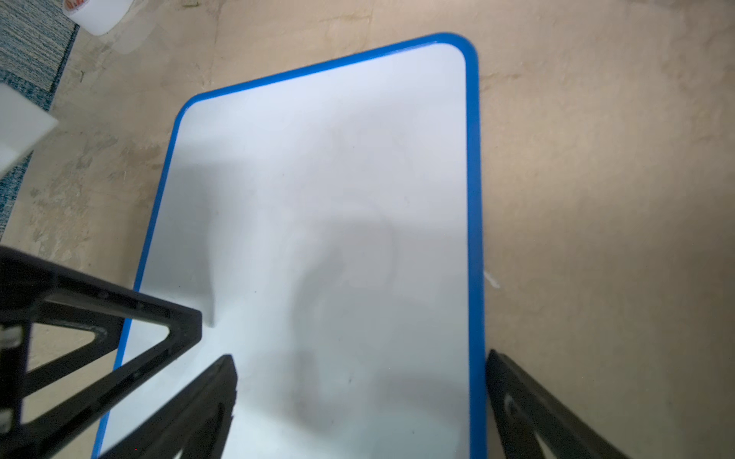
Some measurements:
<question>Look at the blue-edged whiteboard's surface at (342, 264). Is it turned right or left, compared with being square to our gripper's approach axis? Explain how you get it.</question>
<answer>Normal (right, down, forward): x=-0.32, y=-0.22, z=-0.92
Fingers: x=-0.01, y=-0.45, z=0.89
Result: Left</answer>
